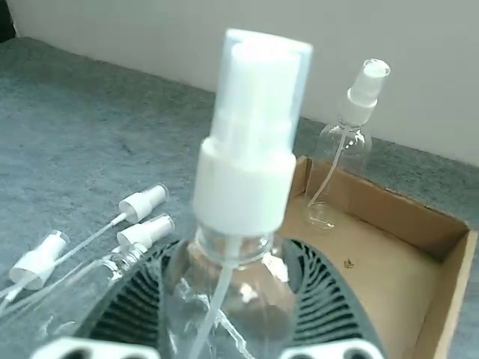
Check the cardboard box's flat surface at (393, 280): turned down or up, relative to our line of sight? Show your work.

Normal (right, down, forward): (0.06, -0.78, -0.62)
Result: Up

